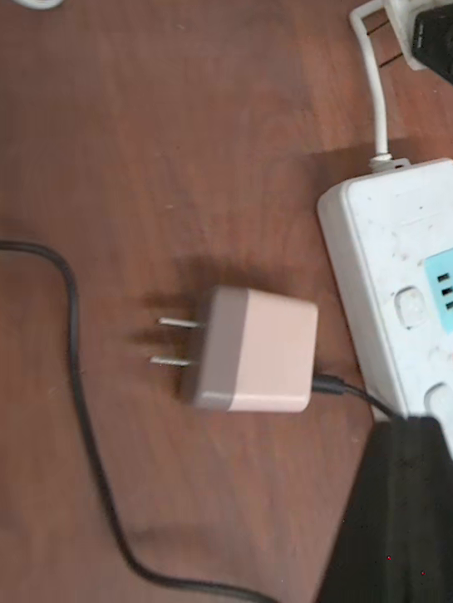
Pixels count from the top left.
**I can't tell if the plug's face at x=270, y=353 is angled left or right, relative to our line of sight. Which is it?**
Right

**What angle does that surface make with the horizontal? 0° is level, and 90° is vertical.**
5°

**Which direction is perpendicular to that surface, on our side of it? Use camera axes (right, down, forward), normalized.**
(0.37, -0.04, -0.93)

